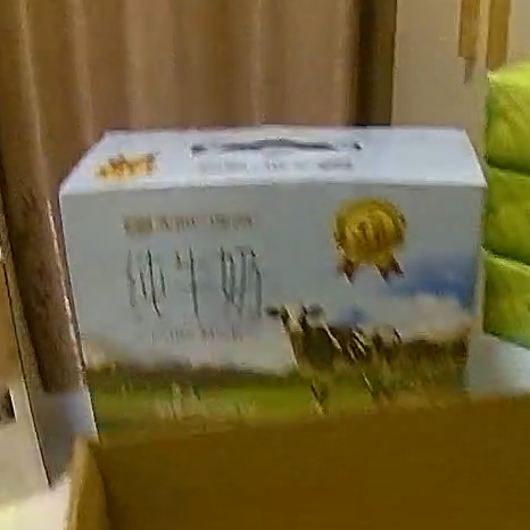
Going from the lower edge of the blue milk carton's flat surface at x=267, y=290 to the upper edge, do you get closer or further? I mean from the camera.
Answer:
Closer.
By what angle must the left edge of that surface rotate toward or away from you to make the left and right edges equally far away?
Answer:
Turn it toward me by 4°.
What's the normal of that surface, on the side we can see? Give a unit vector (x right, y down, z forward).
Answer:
x=-0.07, y=0.39, z=-0.92
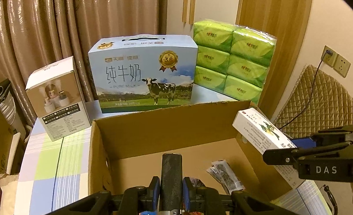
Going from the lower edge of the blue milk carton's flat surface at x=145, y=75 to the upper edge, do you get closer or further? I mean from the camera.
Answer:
Closer.
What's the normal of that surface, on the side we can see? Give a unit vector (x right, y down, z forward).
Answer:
x=0.12, y=0.60, z=-0.79
